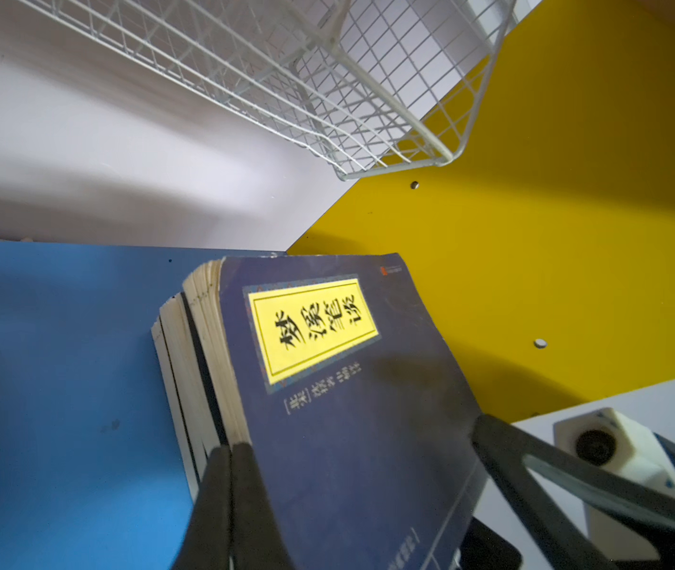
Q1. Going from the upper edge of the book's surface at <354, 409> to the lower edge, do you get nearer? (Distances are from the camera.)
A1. Yes

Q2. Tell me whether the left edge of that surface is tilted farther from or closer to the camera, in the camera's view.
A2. Closer

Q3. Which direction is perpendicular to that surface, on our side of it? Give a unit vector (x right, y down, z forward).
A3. x=0.80, y=-0.40, z=-0.45

